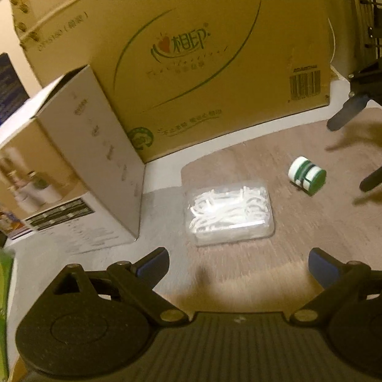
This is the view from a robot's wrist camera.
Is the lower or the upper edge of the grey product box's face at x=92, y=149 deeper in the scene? the upper edge
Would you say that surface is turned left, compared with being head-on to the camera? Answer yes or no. no
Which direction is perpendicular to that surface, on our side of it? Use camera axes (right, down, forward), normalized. [0.94, -0.26, -0.22]
